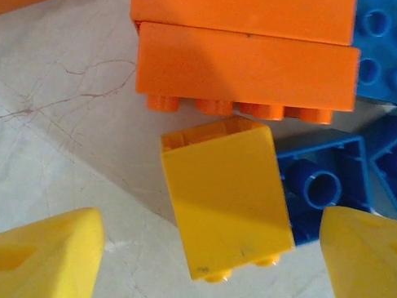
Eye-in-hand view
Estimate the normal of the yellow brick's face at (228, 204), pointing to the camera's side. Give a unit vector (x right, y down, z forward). [0.11, 0.17, -0.98]
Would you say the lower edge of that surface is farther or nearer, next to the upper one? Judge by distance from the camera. Farther
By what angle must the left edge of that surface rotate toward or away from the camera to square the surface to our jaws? Turn it away from the camera by 8°
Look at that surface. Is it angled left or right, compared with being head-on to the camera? Right
